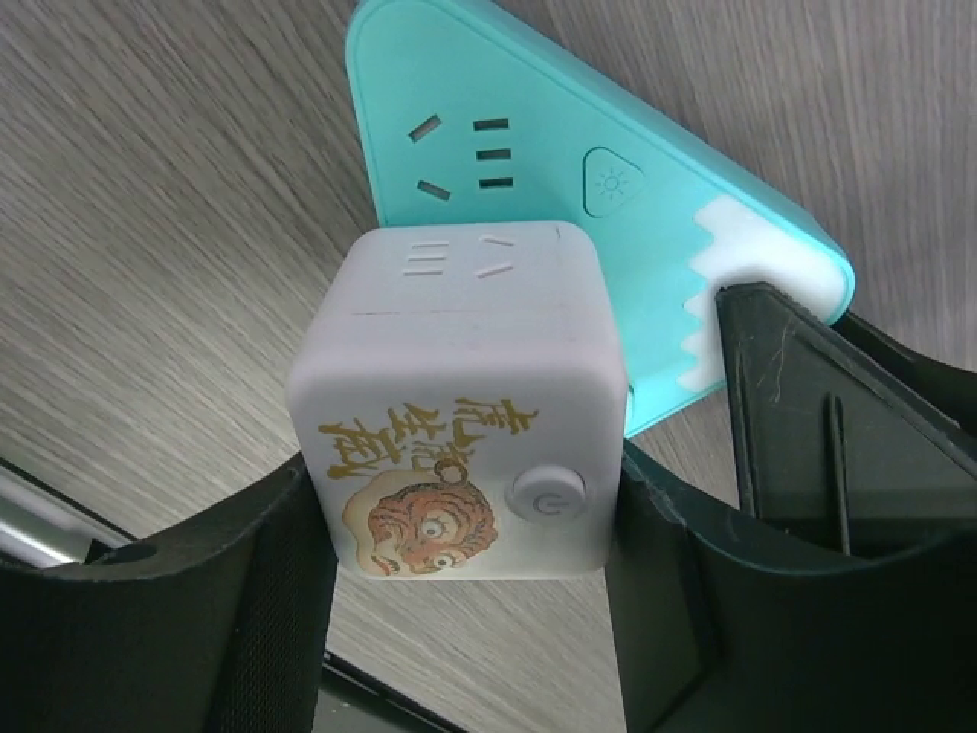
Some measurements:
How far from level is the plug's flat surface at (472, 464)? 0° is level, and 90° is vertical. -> 16 degrees
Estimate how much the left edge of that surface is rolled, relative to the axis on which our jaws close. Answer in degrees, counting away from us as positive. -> 1
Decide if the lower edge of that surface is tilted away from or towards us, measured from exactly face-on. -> Away
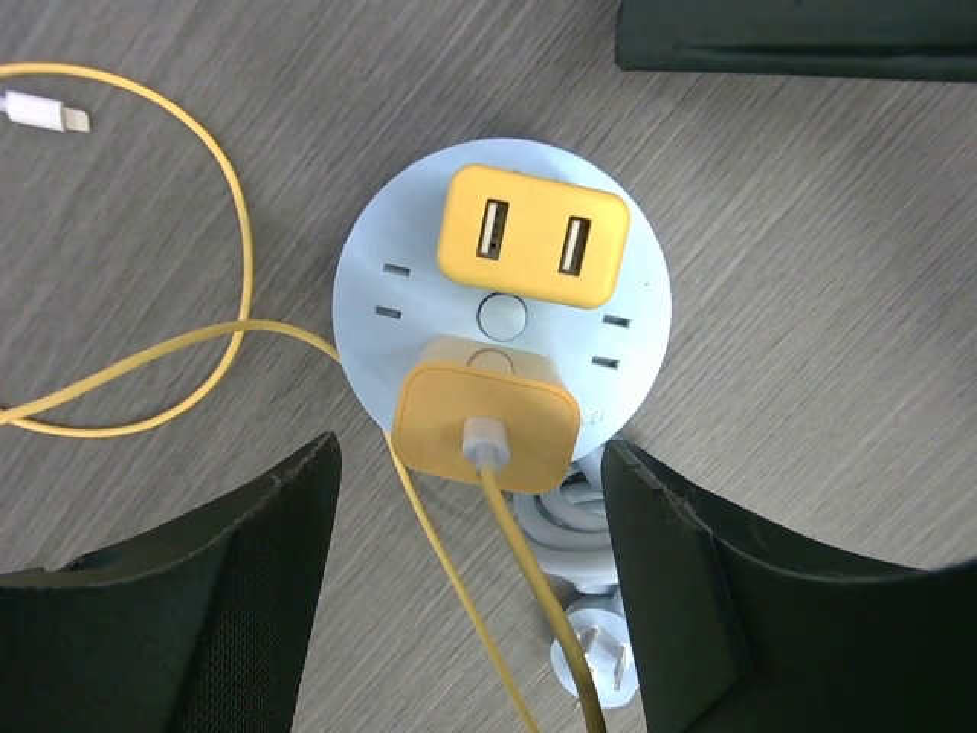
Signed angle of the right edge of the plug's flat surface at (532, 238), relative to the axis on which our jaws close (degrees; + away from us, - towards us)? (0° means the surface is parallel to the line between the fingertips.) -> -1
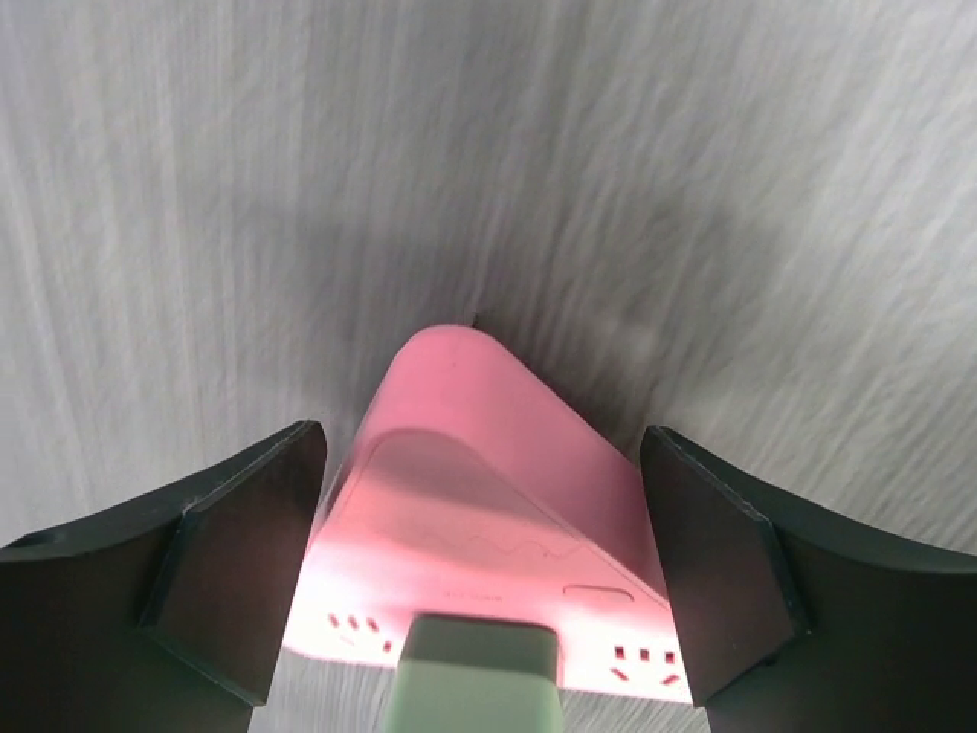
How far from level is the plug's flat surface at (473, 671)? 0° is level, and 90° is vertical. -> 74 degrees
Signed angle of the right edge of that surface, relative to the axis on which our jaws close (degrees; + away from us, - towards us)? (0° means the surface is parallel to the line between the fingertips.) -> -4
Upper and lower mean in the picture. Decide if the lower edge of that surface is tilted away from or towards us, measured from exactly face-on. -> Towards
